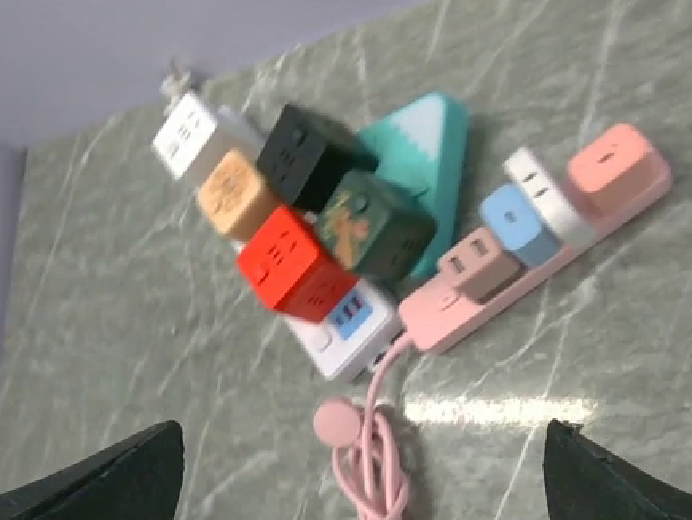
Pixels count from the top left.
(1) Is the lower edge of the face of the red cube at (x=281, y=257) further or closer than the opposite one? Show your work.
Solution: Normal (right, down, forward): (-0.55, -0.27, -0.79)
Result: closer
